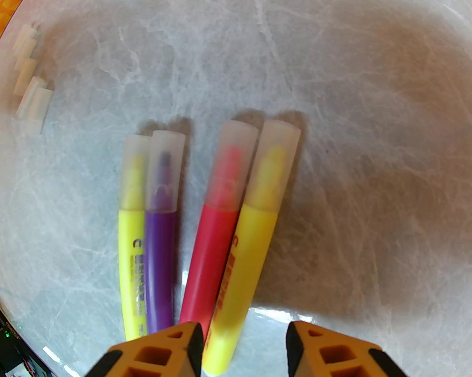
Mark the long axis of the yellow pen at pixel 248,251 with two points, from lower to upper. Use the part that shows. 211,376 and 282,122
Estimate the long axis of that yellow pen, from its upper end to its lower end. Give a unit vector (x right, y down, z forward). [-0.25, 0.97, 0.03]
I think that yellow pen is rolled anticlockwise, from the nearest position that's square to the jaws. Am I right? no
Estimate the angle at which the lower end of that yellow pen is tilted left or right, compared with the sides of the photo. 16 deg left
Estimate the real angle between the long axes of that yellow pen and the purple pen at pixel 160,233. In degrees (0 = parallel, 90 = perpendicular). 9 deg
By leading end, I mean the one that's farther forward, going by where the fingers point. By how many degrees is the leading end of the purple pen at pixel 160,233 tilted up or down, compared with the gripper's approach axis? 70 deg up
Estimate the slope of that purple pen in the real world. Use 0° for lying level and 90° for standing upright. 0 deg
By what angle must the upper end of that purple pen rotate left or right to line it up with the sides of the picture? turn it 2 deg left
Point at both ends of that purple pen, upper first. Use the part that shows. 168,131 and 162,334
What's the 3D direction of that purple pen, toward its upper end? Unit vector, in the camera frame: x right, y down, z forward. [0.10, -0.99, -0.07]
